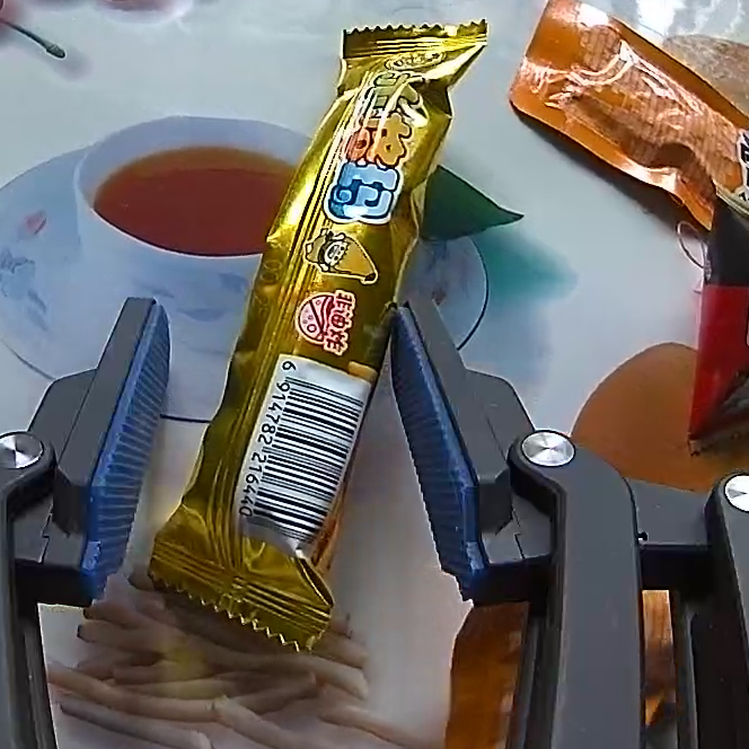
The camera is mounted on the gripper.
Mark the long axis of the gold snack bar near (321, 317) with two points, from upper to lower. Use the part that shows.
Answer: (413, 4) and (215, 622)
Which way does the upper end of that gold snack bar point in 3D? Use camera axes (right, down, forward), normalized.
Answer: x=0.26, y=-0.93, z=0.25
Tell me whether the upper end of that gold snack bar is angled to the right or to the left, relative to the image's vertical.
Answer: right
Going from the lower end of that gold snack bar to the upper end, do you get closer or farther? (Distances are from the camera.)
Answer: farther
